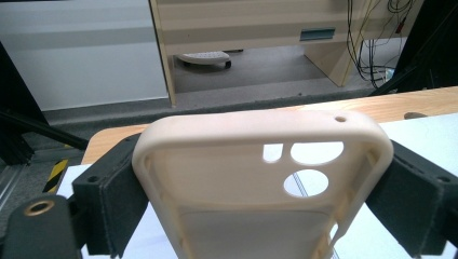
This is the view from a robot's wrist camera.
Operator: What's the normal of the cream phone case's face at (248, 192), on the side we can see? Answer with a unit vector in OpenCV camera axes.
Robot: [0.00, 0.58, -0.82]
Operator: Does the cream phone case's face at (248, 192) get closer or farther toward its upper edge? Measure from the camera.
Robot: Closer.
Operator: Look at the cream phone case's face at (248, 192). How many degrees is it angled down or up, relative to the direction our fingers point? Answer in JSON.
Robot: {"direction": "down", "degrees": 17}
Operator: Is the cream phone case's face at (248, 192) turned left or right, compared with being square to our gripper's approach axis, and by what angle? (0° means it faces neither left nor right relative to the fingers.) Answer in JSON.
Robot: {"direction": "right", "degrees": 1}
